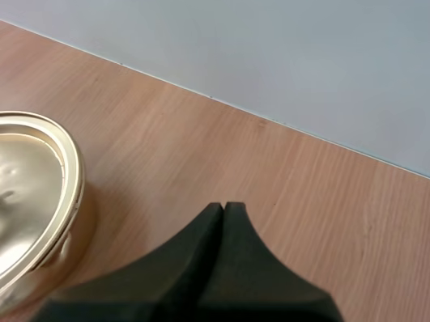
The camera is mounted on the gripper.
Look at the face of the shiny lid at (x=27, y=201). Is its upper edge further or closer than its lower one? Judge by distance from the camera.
further
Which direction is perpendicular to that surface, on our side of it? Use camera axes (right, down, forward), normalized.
(-0.03, -0.53, -0.85)
